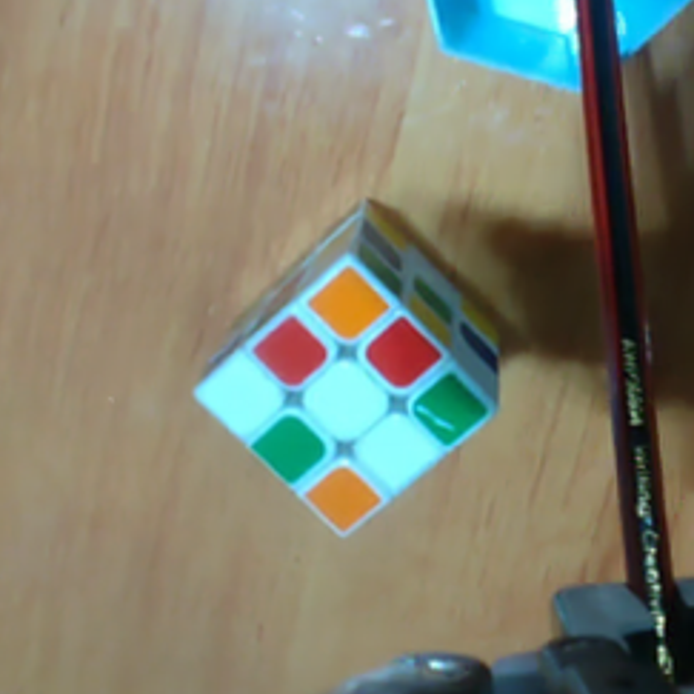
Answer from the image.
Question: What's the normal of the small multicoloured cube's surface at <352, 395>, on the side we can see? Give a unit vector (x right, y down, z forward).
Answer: x=-0.10, y=0.35, z=-0.93

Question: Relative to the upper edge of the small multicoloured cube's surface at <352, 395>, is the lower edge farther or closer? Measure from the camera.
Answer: Farther.

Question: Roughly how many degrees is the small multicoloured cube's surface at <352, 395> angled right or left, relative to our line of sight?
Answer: 6° left.

